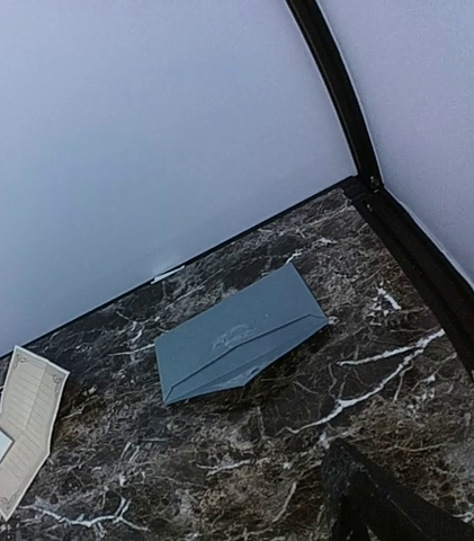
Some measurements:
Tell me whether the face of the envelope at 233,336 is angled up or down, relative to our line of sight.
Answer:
up
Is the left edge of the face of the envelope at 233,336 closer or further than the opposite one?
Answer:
further
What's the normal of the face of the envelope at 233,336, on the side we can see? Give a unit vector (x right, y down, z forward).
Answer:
x=-0.42, y=-0.64, z=-0.64
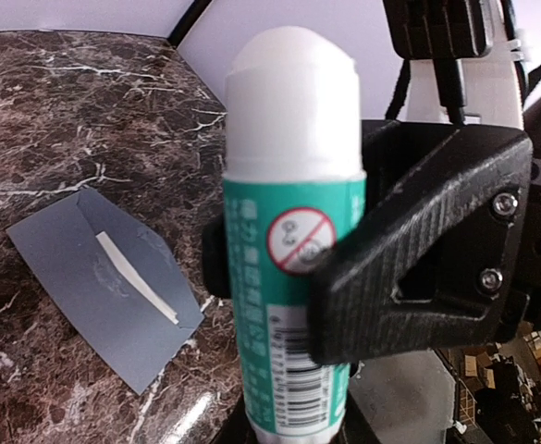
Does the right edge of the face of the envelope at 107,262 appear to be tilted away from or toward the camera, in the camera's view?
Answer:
away
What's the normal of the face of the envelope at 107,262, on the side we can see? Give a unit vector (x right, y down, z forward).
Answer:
x=0.63, y=-0.53, z=-0.57
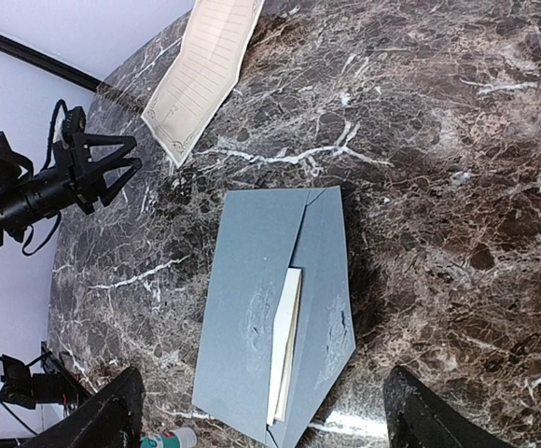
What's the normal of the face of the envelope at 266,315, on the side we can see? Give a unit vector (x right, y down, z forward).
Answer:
x=-0.58, y=-0.22, z=-0.78
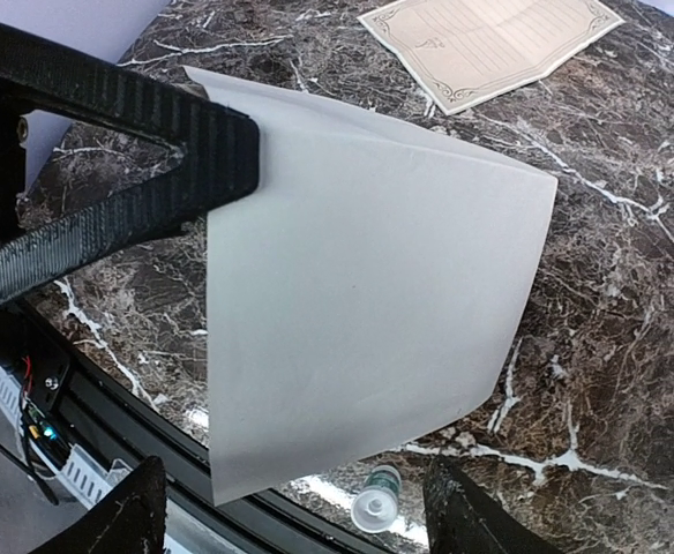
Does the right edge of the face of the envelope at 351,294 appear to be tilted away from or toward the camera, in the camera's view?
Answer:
away
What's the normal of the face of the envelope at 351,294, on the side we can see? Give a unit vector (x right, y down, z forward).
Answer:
x=0.52, y=0.28, z=-0.81
